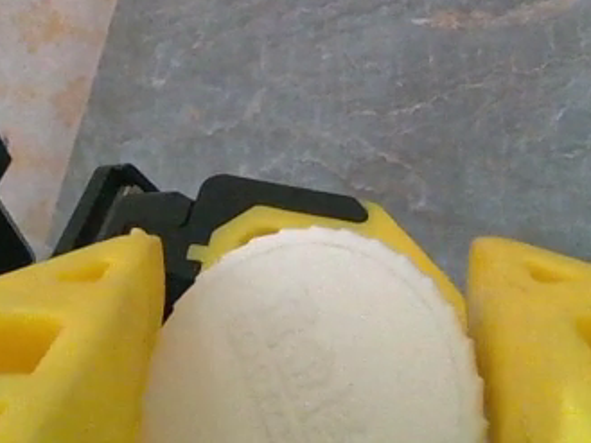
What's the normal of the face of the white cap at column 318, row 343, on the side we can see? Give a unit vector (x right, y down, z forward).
x=-0.07, y=-0.31, z=-0.95
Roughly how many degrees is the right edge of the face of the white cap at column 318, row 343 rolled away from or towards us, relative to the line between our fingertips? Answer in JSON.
{"direction": "towards", "degrees": 2}
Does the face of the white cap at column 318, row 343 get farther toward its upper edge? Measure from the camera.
Yes.
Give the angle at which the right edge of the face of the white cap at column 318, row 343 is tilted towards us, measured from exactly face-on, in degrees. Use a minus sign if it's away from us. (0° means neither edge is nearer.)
2
